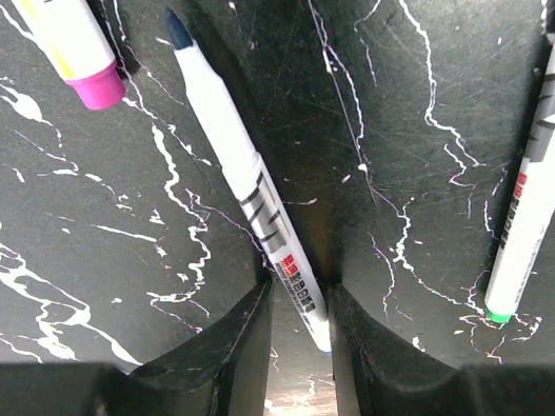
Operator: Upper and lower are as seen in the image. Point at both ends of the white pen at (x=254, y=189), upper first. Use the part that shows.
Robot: (x=165, y=9) and (x=333, y=349)
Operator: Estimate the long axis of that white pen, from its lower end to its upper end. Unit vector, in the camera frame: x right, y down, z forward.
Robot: (-0.32, -0.69, -0.65)
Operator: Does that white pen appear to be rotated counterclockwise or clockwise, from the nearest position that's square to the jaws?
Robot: Counterclockwise.
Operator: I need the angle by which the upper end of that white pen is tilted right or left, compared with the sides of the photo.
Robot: Left by 26°.
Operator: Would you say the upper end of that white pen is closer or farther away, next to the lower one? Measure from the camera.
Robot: Closer.
